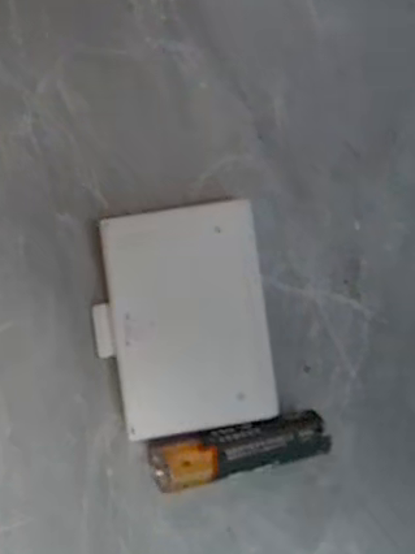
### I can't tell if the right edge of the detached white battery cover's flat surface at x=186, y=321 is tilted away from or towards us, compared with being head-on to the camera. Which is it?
away

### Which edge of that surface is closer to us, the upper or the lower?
upper

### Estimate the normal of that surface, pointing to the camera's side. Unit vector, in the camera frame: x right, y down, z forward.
[0.47, 0.09, -0.88]

